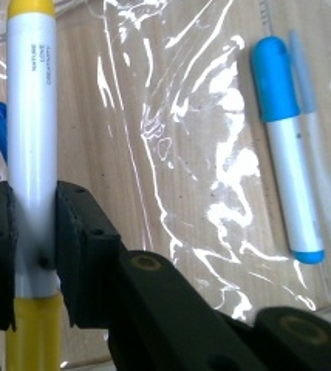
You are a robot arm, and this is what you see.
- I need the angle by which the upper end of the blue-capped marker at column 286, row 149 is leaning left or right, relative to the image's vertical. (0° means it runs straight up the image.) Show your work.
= Ends: upper column 264, row 38; lower column 309, row 263
Result: 11 deg left
